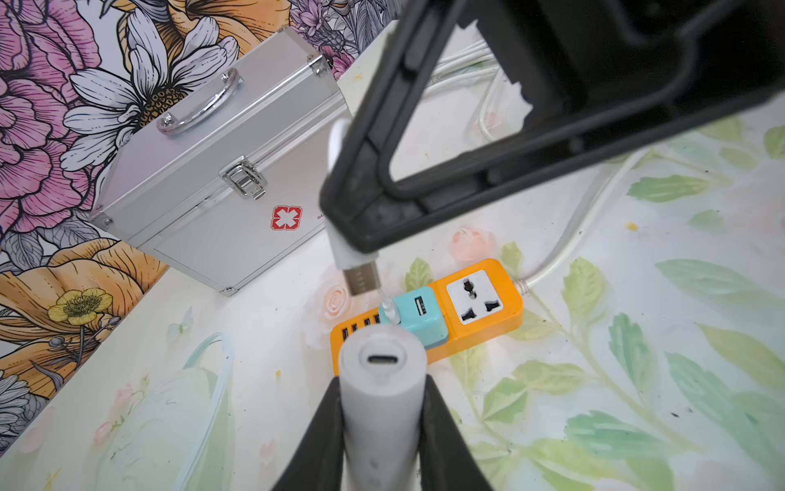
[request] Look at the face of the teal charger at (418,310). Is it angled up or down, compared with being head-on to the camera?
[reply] up
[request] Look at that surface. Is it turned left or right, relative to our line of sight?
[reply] left
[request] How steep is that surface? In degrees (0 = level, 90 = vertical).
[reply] 6°
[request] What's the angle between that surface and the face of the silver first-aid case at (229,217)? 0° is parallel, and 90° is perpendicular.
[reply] 87°
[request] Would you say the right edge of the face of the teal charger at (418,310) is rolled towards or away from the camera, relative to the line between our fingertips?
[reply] towards the camera
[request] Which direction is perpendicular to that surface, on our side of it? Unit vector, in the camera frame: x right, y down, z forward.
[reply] (-0.28, -0.60, -0.75)
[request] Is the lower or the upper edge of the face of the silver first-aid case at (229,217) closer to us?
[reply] the upper edge
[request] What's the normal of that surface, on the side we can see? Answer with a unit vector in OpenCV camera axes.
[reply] (0.45, 0.64, -0.62)
